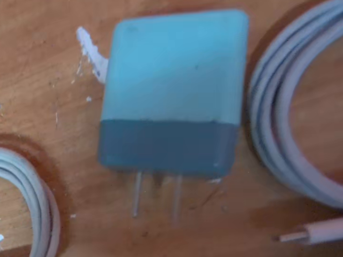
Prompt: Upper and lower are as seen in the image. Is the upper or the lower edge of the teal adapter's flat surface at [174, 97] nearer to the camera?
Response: lower

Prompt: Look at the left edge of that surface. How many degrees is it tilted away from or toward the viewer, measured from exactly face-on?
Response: away by 2 degrees

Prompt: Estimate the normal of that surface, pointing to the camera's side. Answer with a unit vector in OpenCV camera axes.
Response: (-0.03, -0.20, -0.98)

